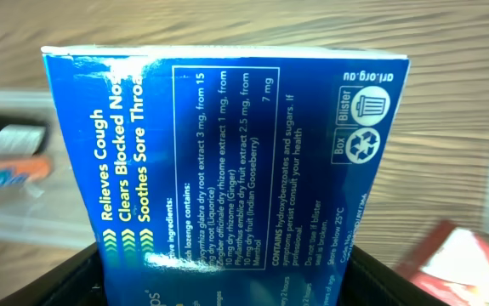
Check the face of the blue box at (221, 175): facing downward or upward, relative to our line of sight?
Down
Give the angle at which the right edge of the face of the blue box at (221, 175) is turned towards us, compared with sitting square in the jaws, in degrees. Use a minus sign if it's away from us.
-1
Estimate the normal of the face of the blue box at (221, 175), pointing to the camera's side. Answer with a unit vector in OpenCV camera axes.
x=0.08, y=0.33, z=-0.94
